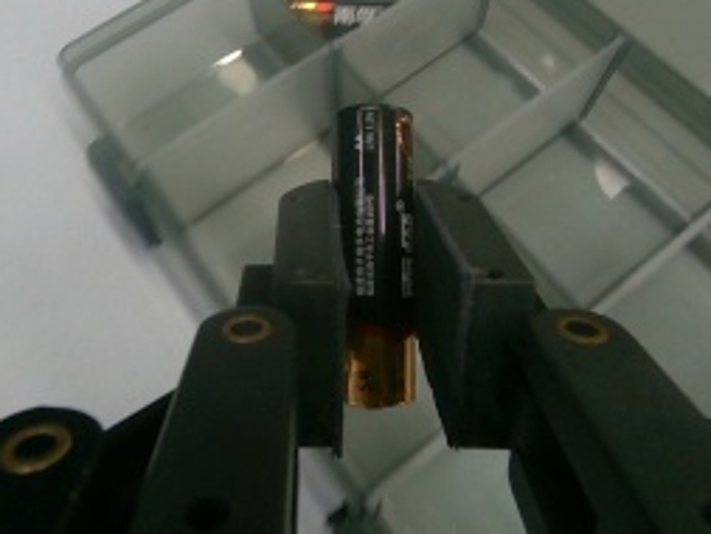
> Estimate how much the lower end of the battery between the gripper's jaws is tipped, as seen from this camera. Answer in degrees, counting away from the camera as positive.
-7
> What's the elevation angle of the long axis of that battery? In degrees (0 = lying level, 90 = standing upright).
13 degrees
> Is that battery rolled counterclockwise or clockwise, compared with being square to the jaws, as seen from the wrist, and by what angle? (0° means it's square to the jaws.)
1 degree clockwise
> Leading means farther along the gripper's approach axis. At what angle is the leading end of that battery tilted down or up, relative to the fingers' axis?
61 degrees up
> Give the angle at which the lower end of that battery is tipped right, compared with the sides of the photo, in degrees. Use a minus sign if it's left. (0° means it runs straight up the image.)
0
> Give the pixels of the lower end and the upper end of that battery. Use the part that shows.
[382, 406] and [380, 104]
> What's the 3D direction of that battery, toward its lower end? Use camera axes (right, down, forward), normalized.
(-0.01, 1.00, -0.09)
